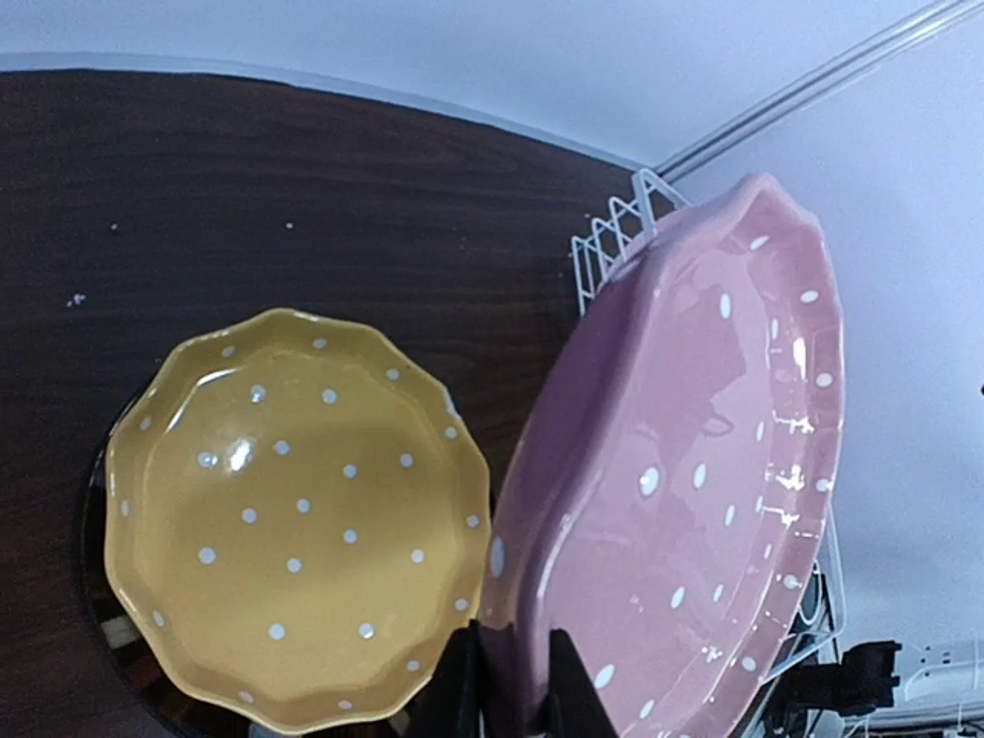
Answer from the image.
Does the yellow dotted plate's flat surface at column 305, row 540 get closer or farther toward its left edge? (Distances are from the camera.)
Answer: closer
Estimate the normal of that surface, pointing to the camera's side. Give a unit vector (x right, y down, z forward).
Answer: x=0.65, y=-0.27, z=-0.71
